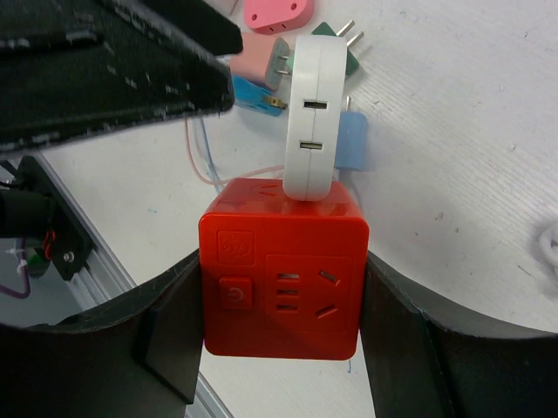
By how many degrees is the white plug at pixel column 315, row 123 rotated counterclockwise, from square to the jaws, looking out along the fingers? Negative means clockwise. -4
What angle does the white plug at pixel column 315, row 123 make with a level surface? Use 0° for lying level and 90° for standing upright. 14°
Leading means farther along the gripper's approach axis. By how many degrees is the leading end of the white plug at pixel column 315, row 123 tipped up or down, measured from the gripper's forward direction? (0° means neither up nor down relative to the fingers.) 57° up
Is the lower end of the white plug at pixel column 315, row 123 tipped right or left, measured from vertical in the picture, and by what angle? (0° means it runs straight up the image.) 4° left
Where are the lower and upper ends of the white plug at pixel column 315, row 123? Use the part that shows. column 308, row 201 and column 321, row 35
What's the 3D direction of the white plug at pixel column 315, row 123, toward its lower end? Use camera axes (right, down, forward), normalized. [-0.05, 0.96, 0.28]
